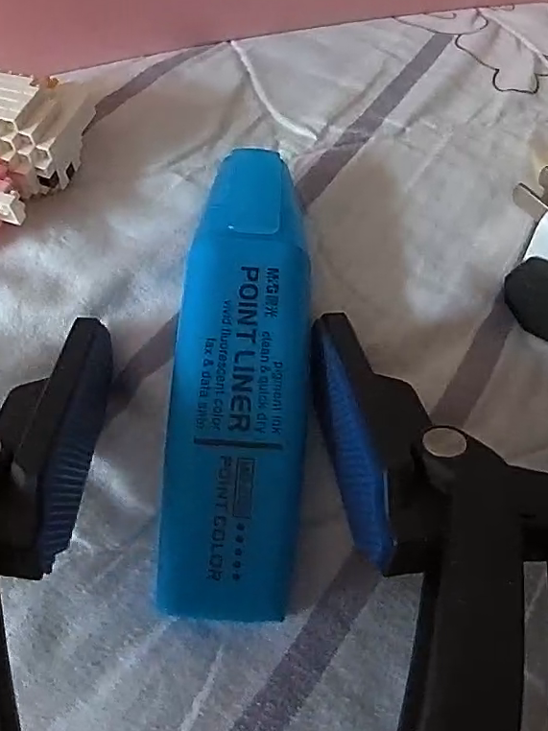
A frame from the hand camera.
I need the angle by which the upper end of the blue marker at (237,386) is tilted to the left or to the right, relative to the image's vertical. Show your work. Ends: upper (251,149); lower (218,619)
Result: to the right by 4°
